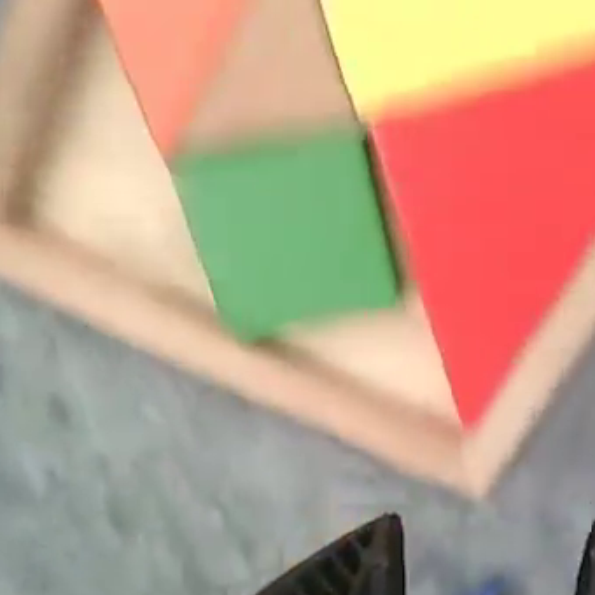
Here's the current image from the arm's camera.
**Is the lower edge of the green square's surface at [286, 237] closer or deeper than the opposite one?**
deeper

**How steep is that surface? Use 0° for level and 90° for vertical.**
2 deg

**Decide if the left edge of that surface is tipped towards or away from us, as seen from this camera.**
away

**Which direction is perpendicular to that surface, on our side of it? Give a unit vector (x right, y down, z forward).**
x=-0.22, y=0.28, z=-0.93

